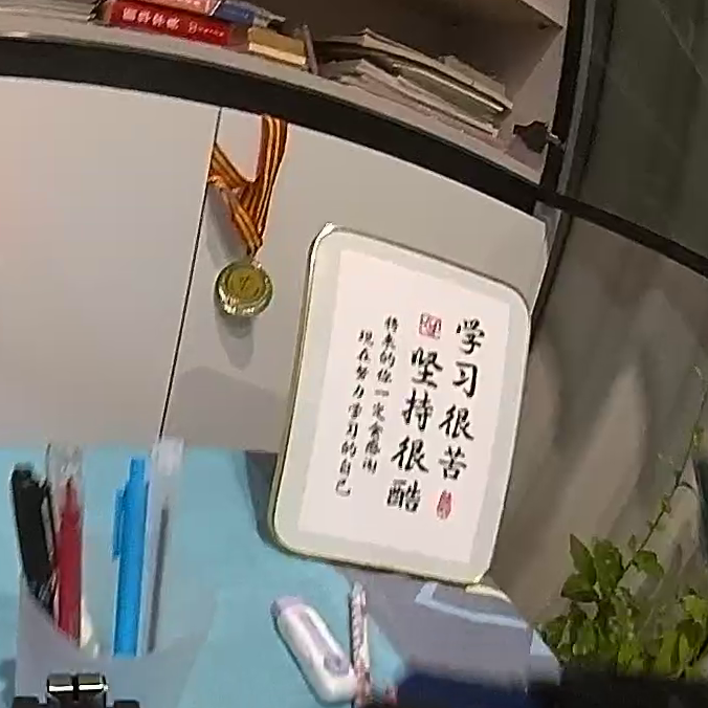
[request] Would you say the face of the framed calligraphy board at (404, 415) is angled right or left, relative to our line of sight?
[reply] Right.
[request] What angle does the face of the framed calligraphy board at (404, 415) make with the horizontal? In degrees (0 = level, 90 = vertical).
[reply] 65°.
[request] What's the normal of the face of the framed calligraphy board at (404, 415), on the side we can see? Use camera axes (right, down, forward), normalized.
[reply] x=0.36, y=-0.11, z=-0.93
